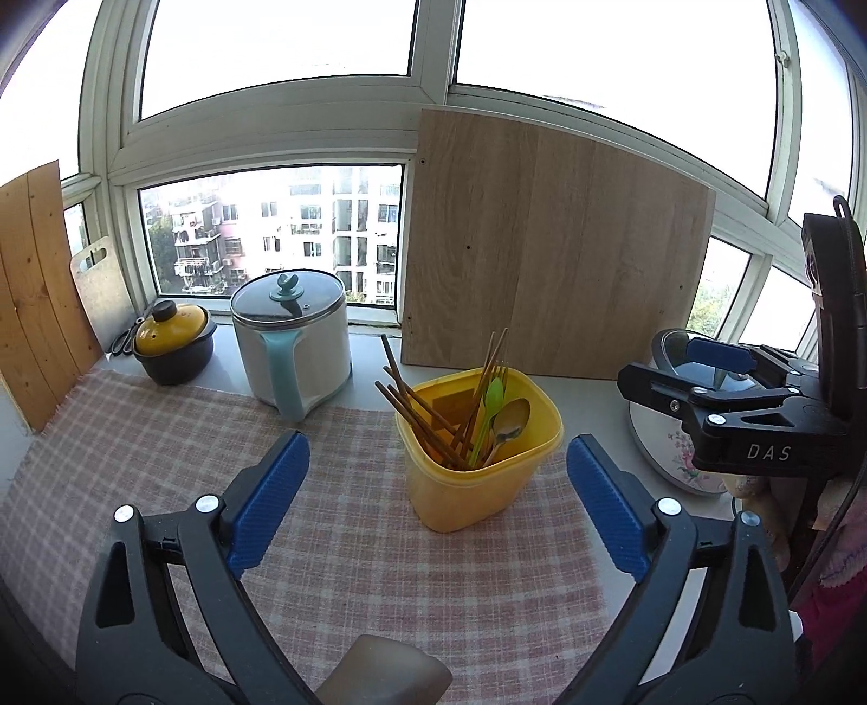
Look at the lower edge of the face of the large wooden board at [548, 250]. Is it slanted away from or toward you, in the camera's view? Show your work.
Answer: Normal (right, down, forward): x=-0.01, y=0.46, z=-0.89
Result: Away.
